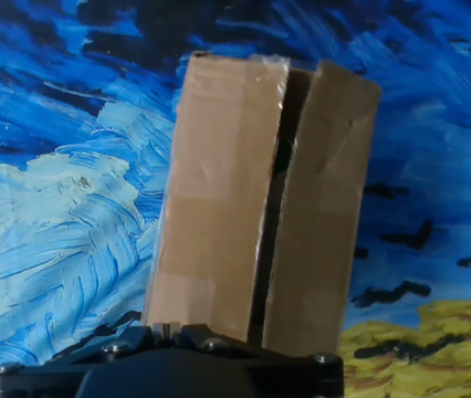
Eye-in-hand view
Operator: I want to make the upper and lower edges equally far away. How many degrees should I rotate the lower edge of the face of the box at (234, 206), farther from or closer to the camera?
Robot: 0°
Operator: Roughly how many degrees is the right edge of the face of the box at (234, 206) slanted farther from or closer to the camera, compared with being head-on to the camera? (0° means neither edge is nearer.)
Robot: 0°
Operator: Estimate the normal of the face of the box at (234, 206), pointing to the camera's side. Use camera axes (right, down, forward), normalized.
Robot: (0.00, -0.02, -1.00)
